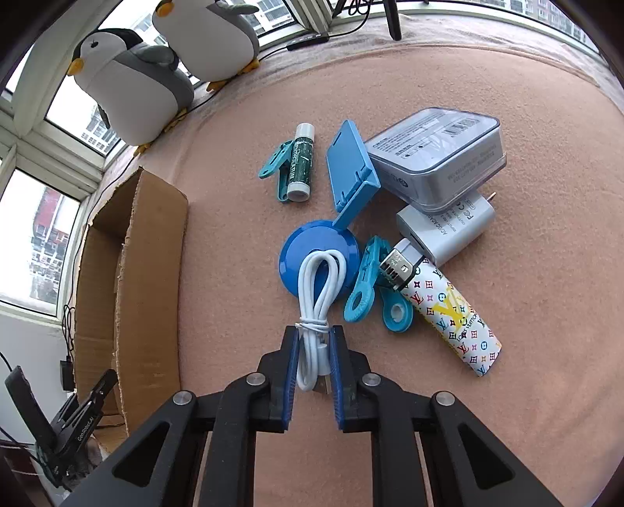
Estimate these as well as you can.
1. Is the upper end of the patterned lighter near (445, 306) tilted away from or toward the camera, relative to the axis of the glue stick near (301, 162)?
toward the camera
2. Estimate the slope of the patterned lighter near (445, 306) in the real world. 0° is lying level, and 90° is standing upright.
10°
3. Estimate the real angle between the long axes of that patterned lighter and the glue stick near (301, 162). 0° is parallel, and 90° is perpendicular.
44°
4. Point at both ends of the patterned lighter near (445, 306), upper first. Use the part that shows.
(392, 249) and (492, 366)
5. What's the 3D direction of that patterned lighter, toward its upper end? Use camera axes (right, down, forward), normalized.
x=-0.65, y=-0.70, z=0.31
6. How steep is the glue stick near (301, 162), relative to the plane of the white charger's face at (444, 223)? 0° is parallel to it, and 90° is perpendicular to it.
1°
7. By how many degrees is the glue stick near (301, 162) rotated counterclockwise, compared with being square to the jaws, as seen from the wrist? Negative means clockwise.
-4
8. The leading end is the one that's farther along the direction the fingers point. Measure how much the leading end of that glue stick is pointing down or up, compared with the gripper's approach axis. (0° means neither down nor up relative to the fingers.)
up by 61°
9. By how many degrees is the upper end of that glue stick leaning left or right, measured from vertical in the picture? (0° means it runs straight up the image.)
right by 6°
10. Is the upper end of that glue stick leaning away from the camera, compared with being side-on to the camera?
yes
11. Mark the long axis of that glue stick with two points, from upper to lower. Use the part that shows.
(306, 122) and (297, 201)
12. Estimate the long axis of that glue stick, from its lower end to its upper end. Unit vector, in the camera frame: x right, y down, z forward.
x=0.06, y=-0.95, z=0.31
